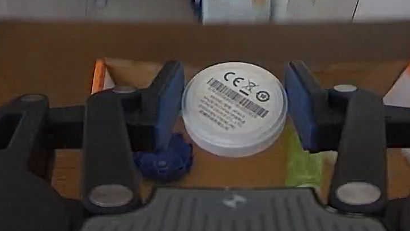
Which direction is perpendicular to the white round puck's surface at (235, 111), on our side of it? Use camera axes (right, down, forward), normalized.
(-0.10, -0.46, -0.88)
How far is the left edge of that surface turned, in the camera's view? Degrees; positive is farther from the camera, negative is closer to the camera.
3
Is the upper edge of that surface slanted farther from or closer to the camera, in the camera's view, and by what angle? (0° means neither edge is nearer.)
Farther by 28°
